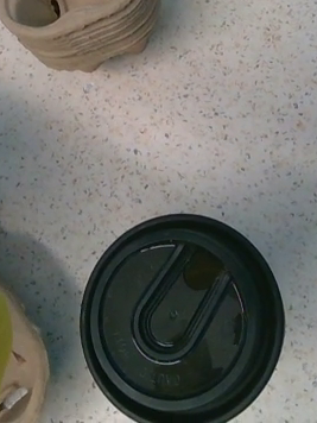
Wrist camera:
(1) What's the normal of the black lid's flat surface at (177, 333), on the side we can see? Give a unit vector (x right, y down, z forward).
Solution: x=-0.23, y=-0.18, z=-0.96
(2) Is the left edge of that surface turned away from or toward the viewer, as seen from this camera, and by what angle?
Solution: away by 11°
